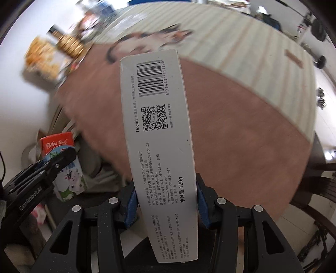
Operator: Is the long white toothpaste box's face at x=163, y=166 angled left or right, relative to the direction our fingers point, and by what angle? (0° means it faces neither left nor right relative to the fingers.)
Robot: 0 degrees
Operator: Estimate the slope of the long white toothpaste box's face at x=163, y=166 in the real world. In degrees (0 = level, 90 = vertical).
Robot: 20 degrees
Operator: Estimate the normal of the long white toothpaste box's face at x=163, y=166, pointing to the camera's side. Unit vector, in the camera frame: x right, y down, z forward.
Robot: x=0.02, y=0.04, z=-1.00
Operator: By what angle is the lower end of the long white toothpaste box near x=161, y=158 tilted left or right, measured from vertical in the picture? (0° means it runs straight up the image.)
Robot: 7 degrees right
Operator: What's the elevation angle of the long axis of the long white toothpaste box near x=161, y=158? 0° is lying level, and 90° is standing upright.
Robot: 15 degrees
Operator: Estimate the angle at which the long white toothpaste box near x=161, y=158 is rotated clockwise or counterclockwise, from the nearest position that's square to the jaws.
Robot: 7 degrees counterclockwise
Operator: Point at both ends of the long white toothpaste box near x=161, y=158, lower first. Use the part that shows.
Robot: x=176, y=263 and x=149, y=51
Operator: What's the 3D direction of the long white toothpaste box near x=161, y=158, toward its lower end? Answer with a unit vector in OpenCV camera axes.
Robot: x=0.12, y=0.99, z=0.04
